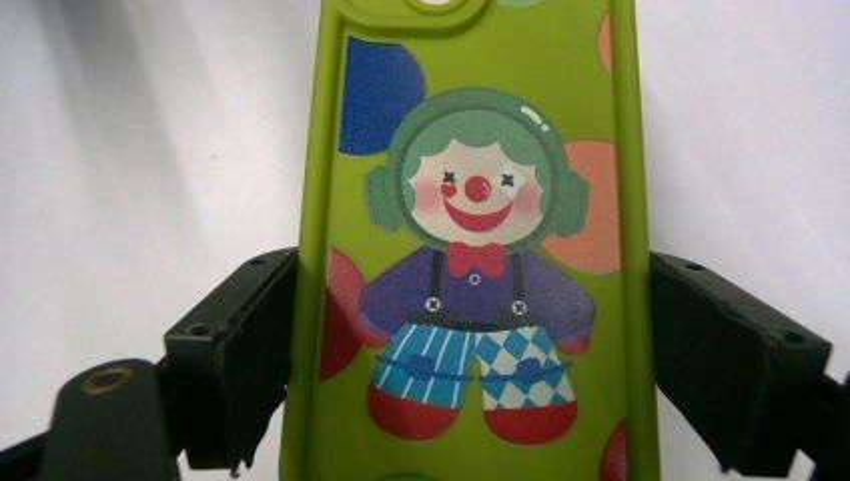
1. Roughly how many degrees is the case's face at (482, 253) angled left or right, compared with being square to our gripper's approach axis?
2 deg left
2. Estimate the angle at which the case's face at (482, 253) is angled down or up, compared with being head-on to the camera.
6 deg up
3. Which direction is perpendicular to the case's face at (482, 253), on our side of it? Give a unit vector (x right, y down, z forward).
(-0.03, -0.14, -0.99)
